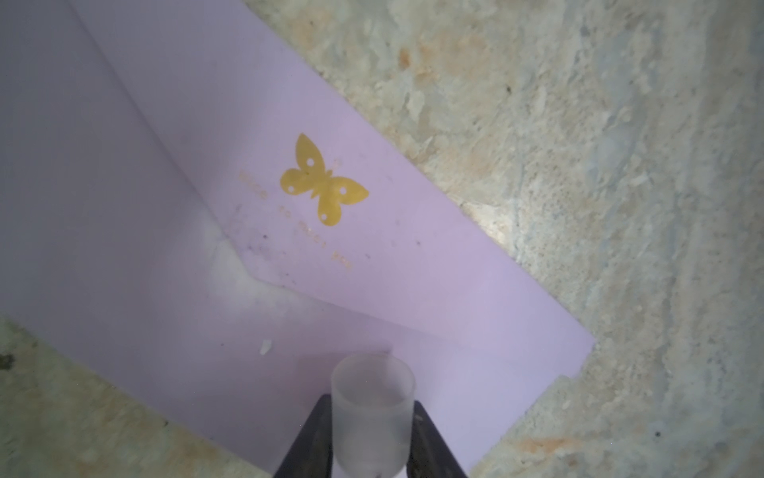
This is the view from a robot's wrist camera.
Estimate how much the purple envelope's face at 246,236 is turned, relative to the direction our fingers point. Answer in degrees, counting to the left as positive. -4
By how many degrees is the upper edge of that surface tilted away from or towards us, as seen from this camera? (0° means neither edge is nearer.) Towards us by 6°
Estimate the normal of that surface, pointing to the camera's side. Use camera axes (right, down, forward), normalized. (0.13, 0.11, -0.98)
